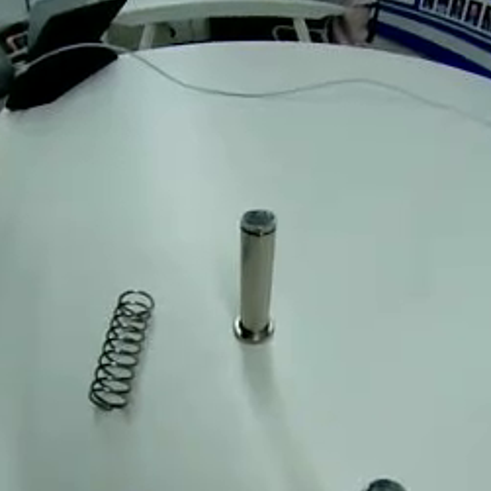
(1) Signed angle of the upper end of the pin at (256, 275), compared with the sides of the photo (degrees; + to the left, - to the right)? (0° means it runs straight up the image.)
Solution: -3
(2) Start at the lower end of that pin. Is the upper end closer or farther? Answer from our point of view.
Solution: Closer.
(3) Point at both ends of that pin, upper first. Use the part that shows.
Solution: (259, 210) and (253, 340)
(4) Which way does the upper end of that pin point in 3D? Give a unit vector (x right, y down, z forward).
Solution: (0.01, -0.77, -0.64)
